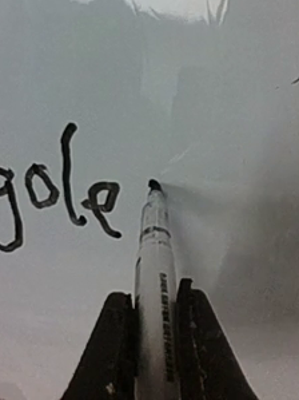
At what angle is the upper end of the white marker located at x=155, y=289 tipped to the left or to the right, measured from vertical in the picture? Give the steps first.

Ends: upper x=155, y=179; lower x=156, y=399
Result: 0°

